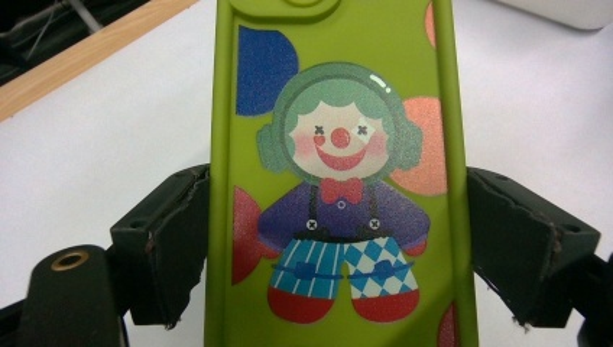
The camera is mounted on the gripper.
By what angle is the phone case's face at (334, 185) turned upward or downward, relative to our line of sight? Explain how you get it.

Normal (right, down, forward): (0.01, -0.14, -0.99)
Result: Upward by 6°

